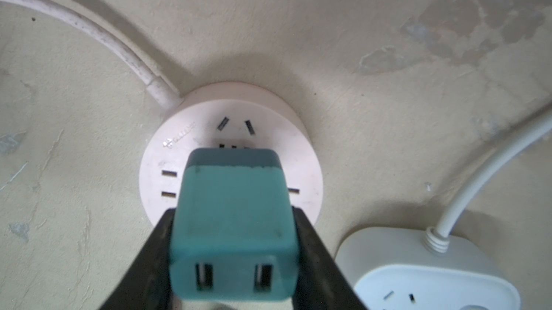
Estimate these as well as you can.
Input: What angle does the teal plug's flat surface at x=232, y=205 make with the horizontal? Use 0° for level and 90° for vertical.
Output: 82°
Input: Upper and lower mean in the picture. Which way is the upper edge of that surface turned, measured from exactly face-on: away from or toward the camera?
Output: Away from the camera
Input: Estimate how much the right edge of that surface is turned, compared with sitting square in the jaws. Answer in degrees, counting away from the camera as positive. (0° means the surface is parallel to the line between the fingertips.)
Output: 1
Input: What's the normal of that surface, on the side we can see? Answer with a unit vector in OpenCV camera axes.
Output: x=0.10, y=-0.78, z=-0.62
